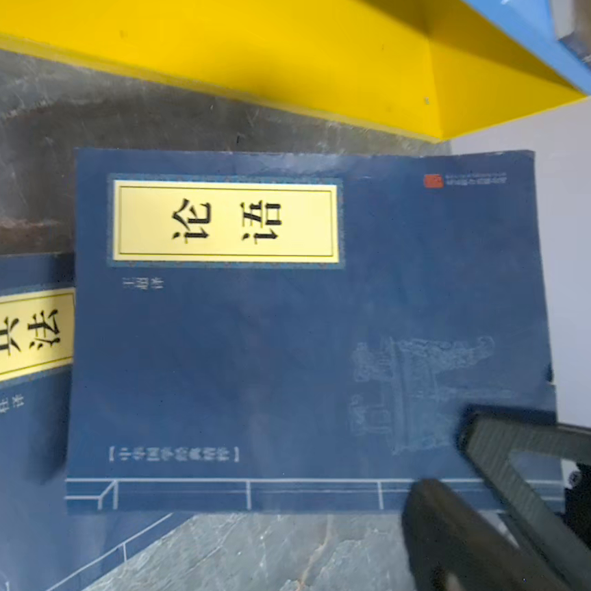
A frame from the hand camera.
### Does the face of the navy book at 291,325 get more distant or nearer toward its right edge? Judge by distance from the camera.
More distant.

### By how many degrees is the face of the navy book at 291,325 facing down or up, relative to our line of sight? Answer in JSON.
{"direction": "none", "degrees": 0}

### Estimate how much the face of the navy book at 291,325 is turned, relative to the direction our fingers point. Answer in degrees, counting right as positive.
2

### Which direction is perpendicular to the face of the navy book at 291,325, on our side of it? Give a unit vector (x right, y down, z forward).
[0.31, -0.06, -0.95]

